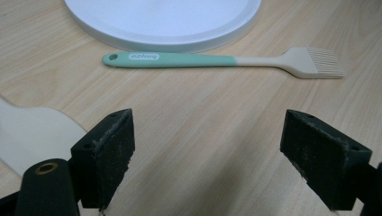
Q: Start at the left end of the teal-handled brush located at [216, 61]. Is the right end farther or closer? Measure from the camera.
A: farther
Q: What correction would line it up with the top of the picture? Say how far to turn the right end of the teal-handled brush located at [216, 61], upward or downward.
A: turn it up by 1 degree
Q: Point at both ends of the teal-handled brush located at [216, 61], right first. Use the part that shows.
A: [347, 63] and [103, 60]
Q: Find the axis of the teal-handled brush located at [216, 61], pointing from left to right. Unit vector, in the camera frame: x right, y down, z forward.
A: (1.00, -0.01, 0.08)
